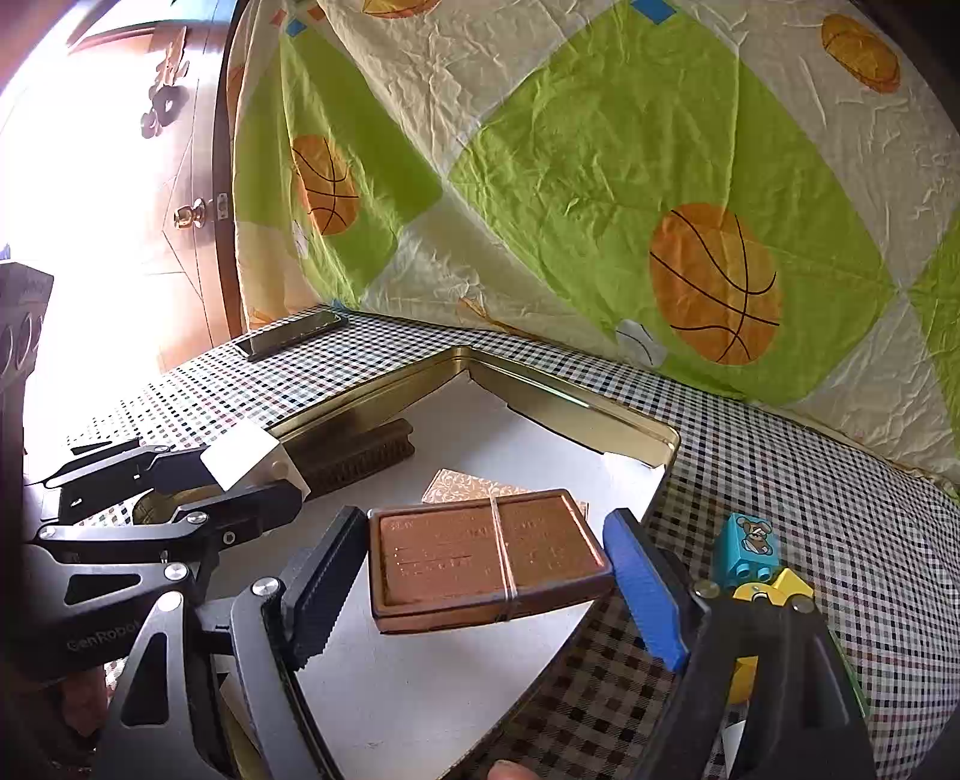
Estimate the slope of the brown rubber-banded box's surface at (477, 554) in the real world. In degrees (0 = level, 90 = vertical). 1°.
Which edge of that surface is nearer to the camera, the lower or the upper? The lower edge.
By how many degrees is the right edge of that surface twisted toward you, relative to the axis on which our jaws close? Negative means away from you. -4
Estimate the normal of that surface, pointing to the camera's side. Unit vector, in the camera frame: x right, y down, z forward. (0.07, -0.88, -0.48)
